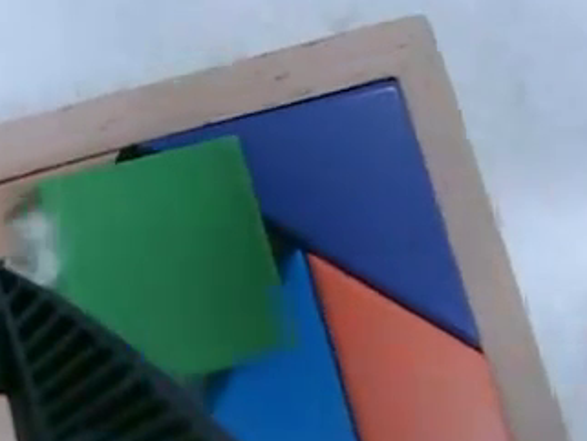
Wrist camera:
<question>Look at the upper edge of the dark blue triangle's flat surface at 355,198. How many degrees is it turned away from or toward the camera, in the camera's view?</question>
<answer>away by 5 deg</answer>
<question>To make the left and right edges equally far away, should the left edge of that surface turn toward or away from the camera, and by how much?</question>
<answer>turn it away from the camera by 24 deg</answer>
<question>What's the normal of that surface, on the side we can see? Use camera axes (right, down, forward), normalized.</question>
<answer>[0.34, -0.05, -0.94]</answer>
